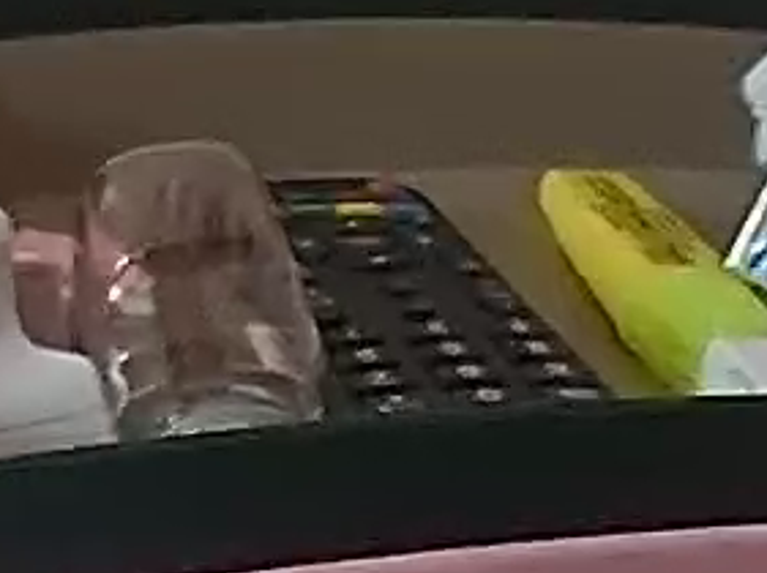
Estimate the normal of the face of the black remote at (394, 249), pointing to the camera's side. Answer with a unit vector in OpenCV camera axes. x=0.05, y=-0.94, z=-0.32
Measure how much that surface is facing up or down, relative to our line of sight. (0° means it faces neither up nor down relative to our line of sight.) 72 deg up
